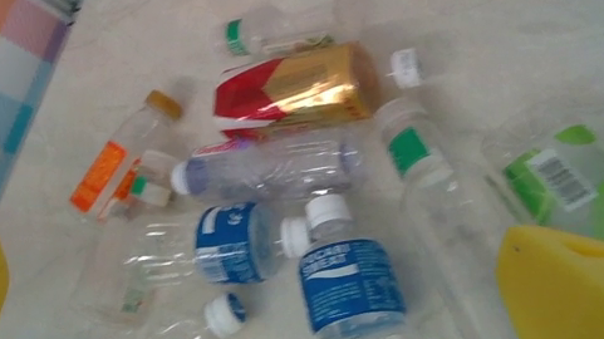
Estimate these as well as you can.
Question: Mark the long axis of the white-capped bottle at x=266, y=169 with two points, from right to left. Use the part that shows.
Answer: x=361, y=157 and x=172, y=180

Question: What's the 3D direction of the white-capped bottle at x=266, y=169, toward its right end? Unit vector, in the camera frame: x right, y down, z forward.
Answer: x=0.86, y=-0.11, z=-0.49

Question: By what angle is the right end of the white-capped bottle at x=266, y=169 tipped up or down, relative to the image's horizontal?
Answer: up by 7°

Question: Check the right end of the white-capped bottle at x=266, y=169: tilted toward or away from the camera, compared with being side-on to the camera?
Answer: toward the camera

